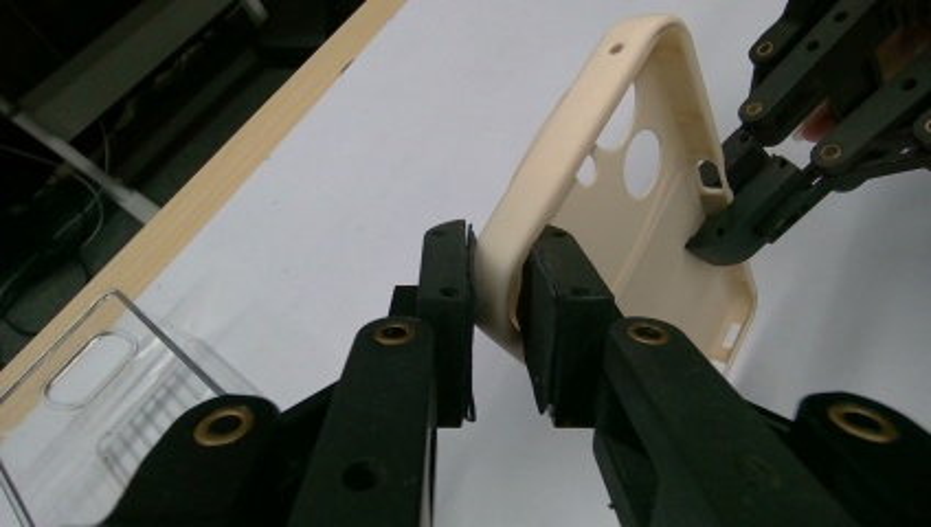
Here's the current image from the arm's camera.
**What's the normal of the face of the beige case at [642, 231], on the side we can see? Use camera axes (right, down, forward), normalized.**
[0.57, 0.25, -0.79]

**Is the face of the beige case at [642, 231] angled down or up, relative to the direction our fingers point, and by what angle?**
0°

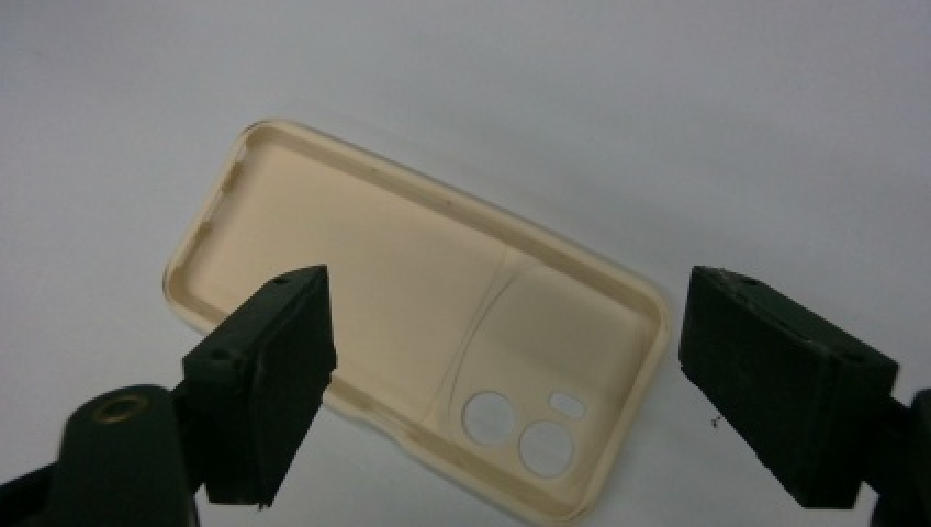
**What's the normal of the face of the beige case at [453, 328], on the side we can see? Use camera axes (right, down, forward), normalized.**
[-0.12, -0.17, -0.98]

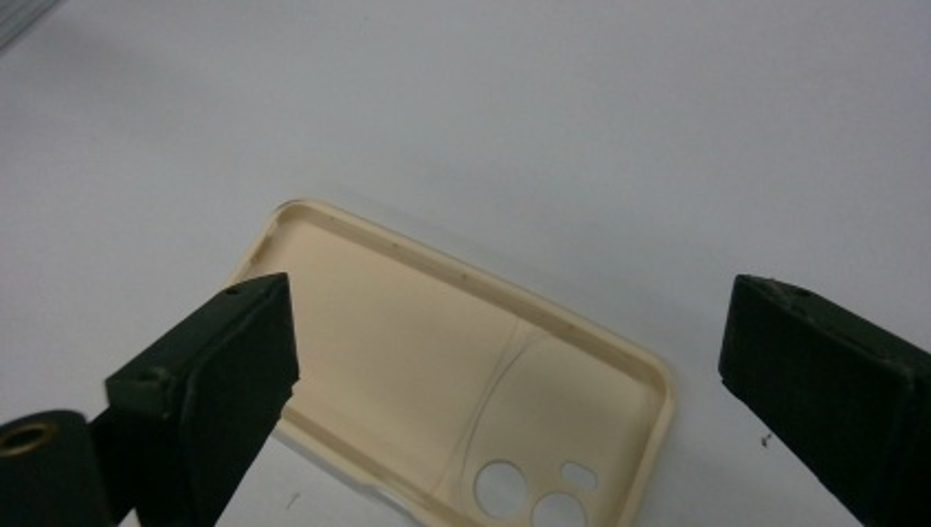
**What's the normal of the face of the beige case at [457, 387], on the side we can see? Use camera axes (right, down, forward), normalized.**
[-0.09, -0.38, -0.92]

